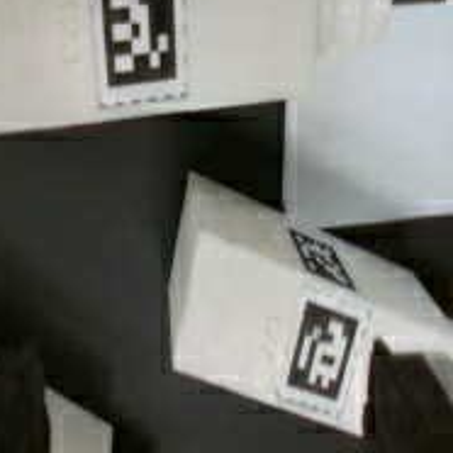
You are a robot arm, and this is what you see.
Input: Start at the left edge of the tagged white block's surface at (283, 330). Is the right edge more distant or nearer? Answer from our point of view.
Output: more distant
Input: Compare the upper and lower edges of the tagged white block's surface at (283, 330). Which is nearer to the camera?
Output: the upper edge
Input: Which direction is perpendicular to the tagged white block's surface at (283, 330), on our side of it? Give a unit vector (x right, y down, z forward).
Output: [0.20, 0.41, -0.89]
